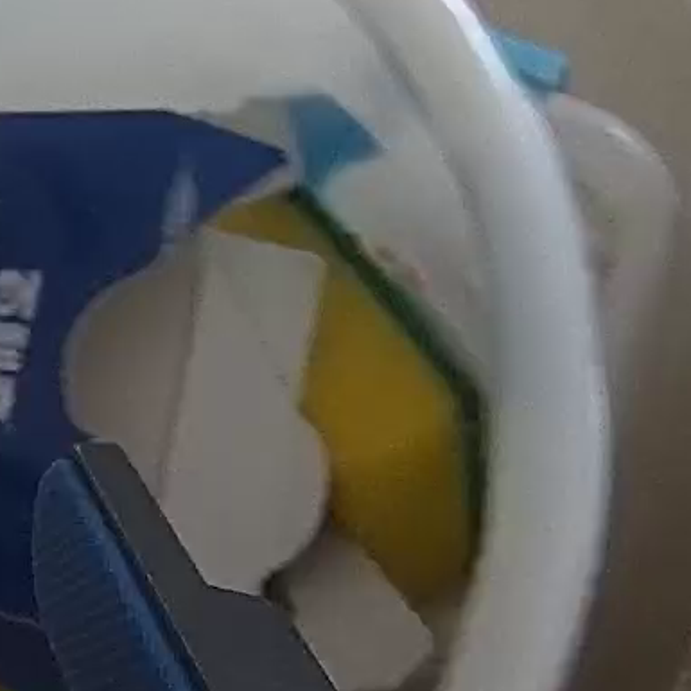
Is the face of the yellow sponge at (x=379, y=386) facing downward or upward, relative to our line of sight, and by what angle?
1° upward
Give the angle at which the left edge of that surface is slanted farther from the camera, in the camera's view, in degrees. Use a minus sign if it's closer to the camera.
-2
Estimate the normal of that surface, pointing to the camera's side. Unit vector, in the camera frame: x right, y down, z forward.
(0.01, -0.05, -1.00)
